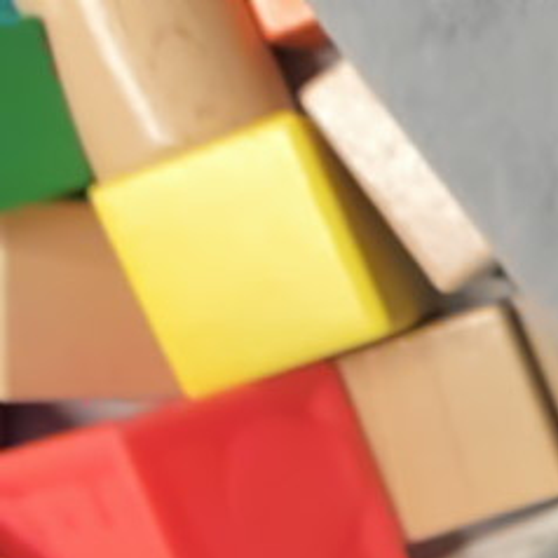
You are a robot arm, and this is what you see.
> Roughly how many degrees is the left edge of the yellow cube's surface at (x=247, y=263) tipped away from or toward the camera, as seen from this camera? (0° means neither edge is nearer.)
away by 22 degrees
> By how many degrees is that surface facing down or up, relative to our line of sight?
down by 3 degrees
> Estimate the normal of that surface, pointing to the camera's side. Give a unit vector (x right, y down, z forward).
(-0.36, 0.06, -0.93)
